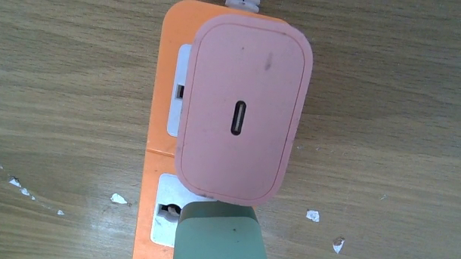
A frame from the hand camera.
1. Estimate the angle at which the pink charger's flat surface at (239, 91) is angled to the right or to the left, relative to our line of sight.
1 deg to the right
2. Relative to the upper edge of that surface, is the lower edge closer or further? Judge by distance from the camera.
further
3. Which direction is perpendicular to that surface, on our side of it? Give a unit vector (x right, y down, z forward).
(-0.01, 0.27, -0.96)
